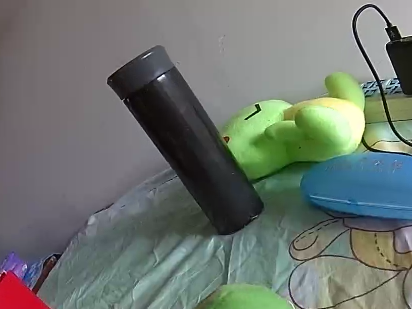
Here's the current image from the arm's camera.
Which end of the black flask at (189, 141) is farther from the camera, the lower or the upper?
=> The lower end
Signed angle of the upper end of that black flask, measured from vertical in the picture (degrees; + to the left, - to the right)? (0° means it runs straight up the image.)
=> 34
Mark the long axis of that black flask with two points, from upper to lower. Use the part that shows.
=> (132, 59) and (245, 225)
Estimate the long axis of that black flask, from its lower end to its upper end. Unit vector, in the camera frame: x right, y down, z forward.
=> x=-0.52, y=-0.81, z=-0.25
